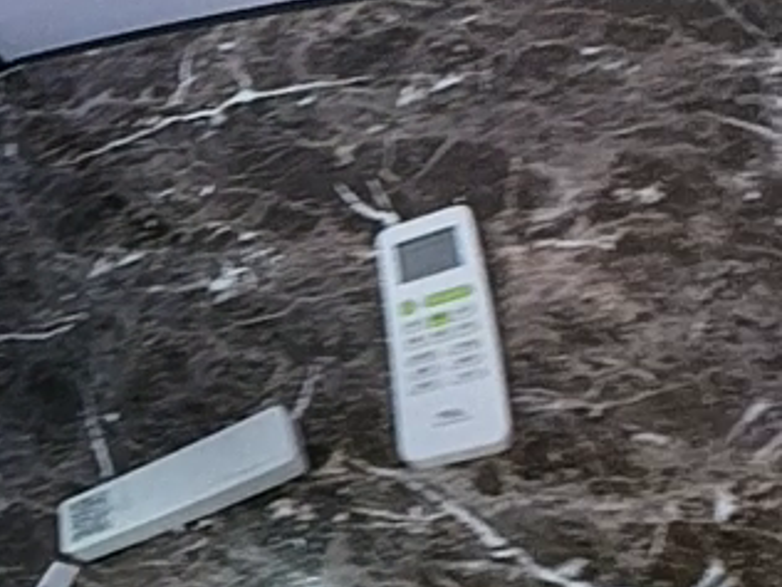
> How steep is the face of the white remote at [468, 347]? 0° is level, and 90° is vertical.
2 degrees.
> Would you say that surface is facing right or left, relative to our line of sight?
Left.
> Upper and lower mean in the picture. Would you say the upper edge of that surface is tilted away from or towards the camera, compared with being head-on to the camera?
Away from the camera.
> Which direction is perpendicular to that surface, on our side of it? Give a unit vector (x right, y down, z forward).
[-0.40, -0.51, -0.76]
